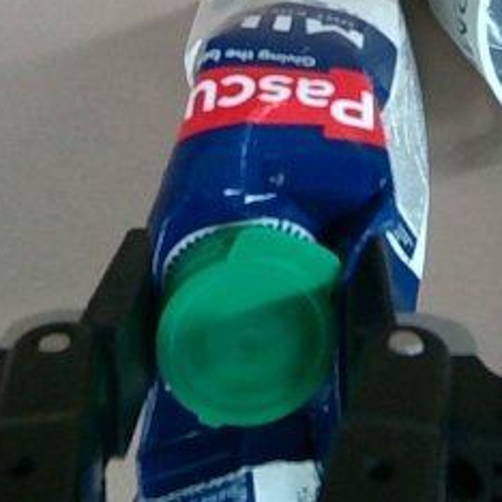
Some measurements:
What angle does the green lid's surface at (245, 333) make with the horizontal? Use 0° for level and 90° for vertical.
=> 4°
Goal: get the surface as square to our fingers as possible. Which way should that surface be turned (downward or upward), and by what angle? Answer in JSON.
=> {"turn": "up", "degrees": 3}
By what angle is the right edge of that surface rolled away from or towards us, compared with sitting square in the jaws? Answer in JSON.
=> {"direction": "away", "degrees": 4}
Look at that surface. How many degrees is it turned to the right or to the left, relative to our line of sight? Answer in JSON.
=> {"direction": "right", "degrees": 1}
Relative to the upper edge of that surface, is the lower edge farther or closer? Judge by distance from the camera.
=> farther
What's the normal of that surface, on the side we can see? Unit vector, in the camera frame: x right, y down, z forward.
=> x=0.01, y=0.42, z=-0.91
